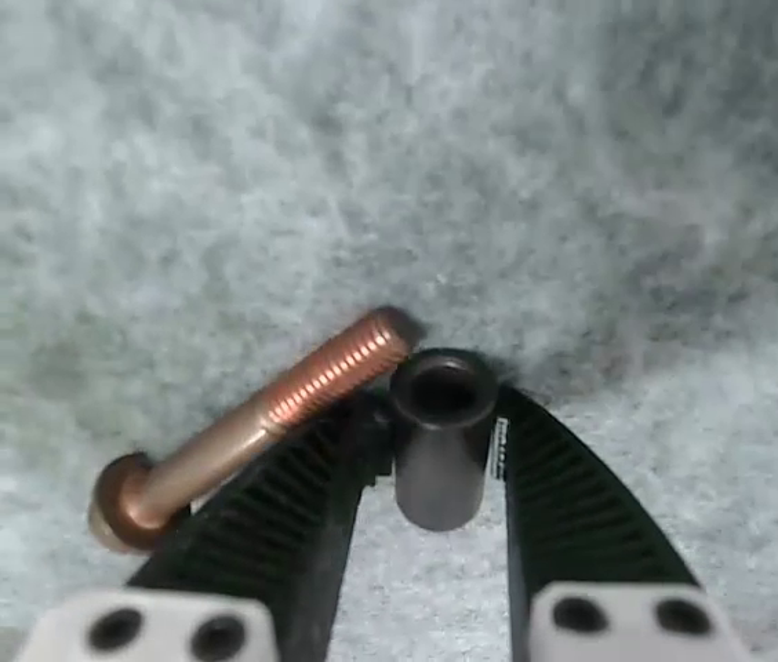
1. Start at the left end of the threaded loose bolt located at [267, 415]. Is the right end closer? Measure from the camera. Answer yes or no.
Yes
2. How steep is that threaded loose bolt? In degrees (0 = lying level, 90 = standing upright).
4 deg
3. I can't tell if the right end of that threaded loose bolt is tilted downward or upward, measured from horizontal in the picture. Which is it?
Upward
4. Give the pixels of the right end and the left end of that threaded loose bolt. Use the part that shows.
[412, 314] and [94, 534]
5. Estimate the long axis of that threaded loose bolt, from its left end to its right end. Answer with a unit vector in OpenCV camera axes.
x=0.73, y=-0.51, z=-0.45
